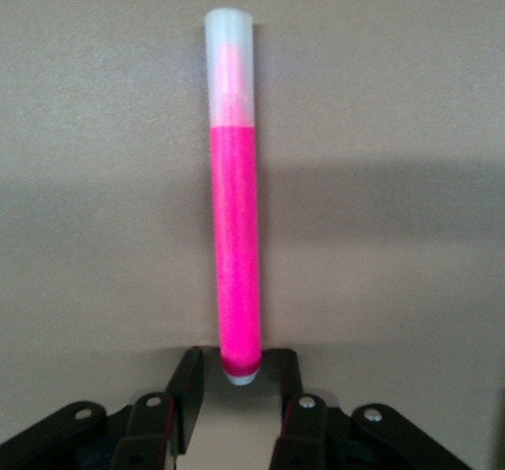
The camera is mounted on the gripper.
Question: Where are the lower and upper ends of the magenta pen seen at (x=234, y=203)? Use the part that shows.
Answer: (x=241, y=384) and (x=226, y=8)

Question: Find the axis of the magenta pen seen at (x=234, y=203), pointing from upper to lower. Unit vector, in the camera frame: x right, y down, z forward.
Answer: [0.03, 0.98, 0.17]

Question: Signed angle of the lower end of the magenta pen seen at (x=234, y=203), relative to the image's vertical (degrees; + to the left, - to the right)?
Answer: -2

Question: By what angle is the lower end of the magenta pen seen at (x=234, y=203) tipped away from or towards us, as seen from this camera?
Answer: 6 deg away from us

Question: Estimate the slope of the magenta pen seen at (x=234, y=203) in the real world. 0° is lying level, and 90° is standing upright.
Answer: 3 deg

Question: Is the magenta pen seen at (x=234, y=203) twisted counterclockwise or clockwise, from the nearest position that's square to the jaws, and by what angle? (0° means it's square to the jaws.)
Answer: 1 deg counterclockwise

